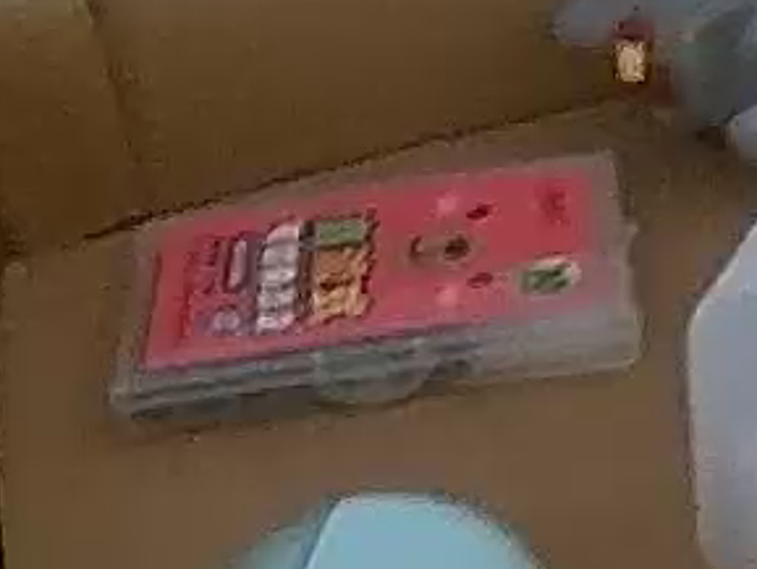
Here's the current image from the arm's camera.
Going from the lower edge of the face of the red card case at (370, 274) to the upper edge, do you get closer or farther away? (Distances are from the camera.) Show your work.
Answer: Normal (right, down, forward): x=-0.16, y=-0.81, z=-0.57
Result: farther away
